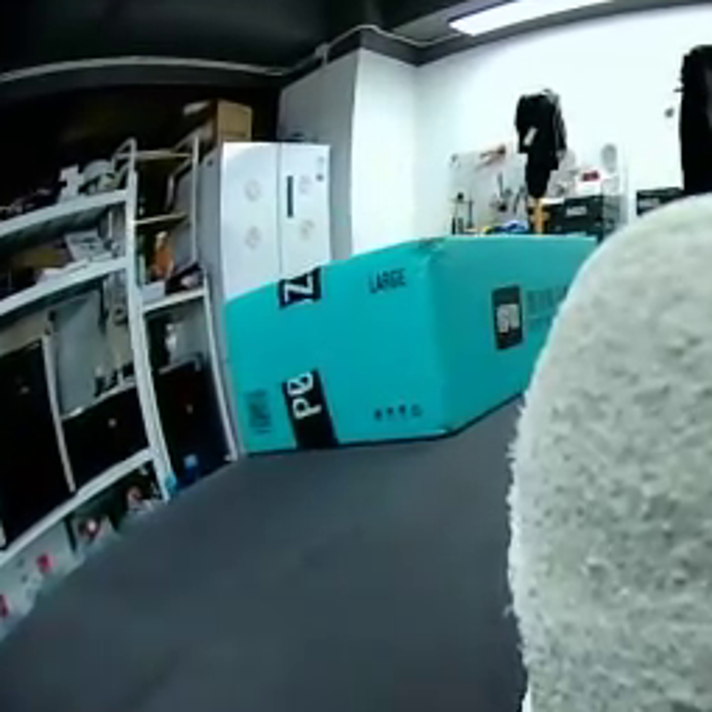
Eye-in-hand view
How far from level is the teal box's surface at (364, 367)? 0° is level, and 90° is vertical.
90°
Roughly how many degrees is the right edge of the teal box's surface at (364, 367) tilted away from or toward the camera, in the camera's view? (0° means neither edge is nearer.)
toward by 39°
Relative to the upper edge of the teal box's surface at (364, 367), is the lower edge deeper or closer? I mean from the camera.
deeper
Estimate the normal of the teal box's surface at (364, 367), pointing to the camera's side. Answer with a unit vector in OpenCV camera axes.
[-0.63, 0.20, -0.75]
